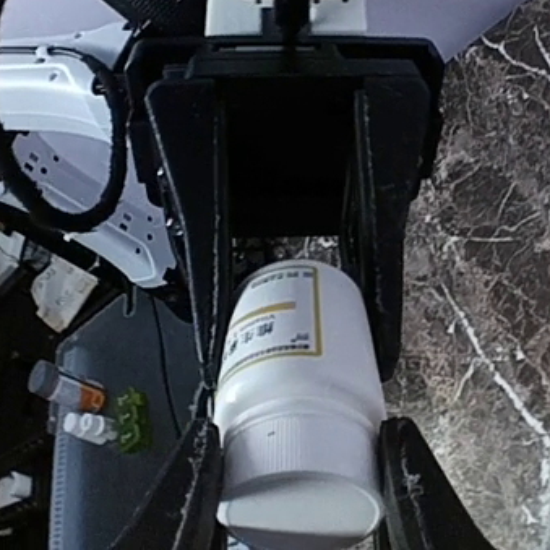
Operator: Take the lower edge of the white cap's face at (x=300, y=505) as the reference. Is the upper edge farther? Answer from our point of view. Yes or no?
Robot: no
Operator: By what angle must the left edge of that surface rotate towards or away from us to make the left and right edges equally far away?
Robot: turn it 1° towards us
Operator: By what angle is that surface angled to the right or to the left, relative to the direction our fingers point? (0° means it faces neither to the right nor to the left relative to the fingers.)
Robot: 1° to the left
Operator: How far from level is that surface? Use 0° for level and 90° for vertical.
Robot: 63°
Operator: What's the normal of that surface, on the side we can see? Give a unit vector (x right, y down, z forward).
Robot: x=-0.06, y=0.38, z=-0.92
